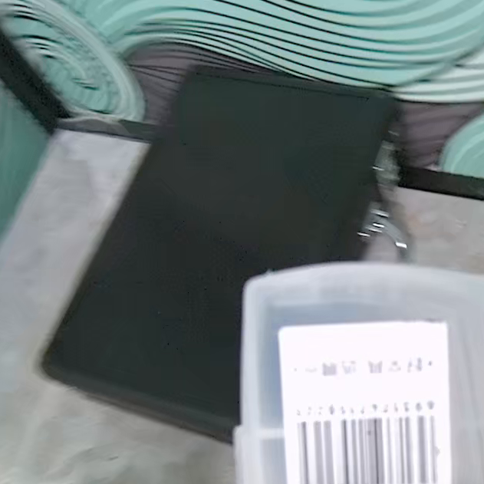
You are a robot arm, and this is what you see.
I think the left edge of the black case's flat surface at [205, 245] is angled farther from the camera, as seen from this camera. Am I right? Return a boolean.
True

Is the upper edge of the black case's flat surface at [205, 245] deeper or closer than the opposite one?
Deeper.

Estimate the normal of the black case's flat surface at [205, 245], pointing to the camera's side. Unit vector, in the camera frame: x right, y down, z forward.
[-0.35, -0.59, -0.72]

